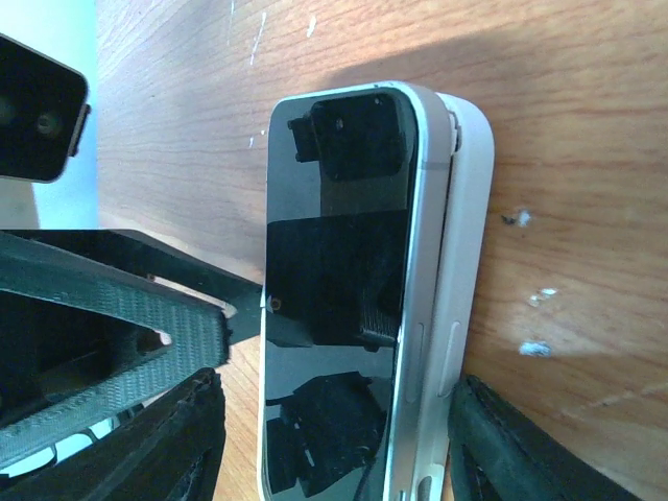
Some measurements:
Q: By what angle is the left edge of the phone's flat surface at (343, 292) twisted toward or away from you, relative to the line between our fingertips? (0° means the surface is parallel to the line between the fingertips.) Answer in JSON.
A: {"direction": "away", "degrees": 47}
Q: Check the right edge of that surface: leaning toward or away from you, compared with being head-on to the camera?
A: toward
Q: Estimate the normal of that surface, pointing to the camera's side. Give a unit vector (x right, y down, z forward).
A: [-0.74, 0.06, -0.67]
